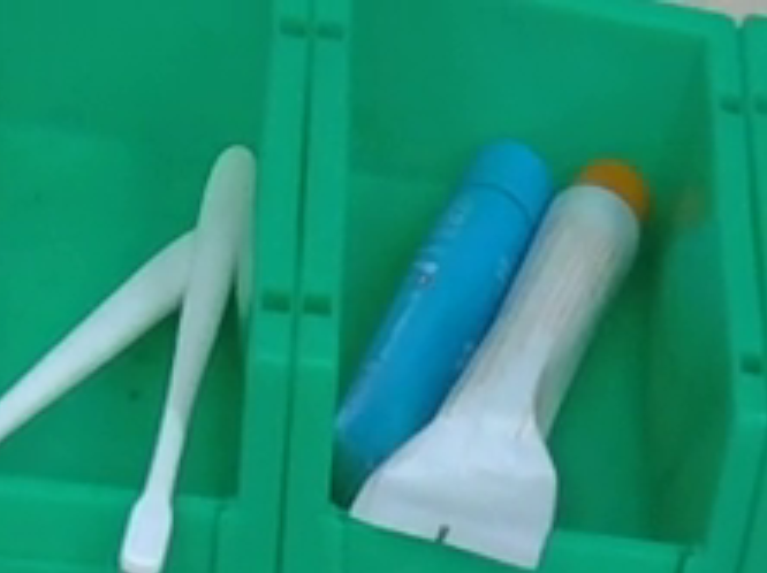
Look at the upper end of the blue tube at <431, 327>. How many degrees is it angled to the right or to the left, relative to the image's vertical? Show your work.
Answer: Ends: upper <529, 149>; lower <337, 496>
Result: Right by 29 deg.
